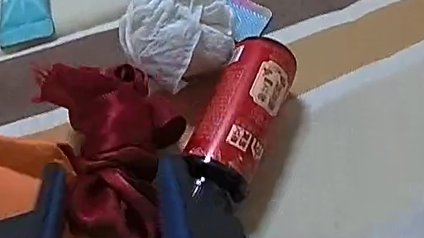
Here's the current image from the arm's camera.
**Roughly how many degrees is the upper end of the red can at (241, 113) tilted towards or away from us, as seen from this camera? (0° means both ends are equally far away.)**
33 deg away.

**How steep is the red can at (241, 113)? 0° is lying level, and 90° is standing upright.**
3 deg.

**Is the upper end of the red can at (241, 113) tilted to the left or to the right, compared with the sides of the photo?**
Right.

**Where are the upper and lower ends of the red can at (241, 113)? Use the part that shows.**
(274, 39) and (204, 186)

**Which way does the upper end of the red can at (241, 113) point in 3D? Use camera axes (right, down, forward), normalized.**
(0.40, -0.77, 0.50)

